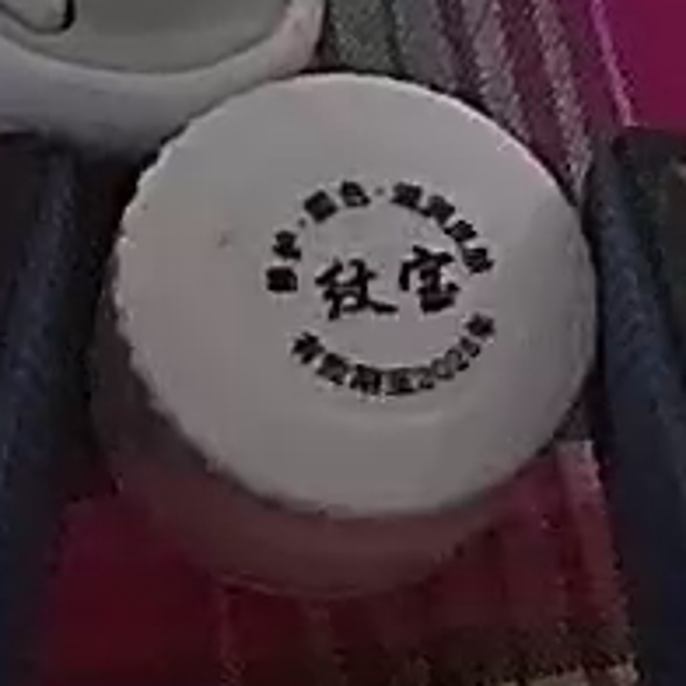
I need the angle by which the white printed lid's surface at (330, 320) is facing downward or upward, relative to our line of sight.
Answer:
21 deg upward.
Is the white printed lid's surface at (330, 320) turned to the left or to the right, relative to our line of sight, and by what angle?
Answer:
6 deg to the right.
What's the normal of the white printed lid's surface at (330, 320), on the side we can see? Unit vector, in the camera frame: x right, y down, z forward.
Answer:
[0.09, -0.35, -0.93]
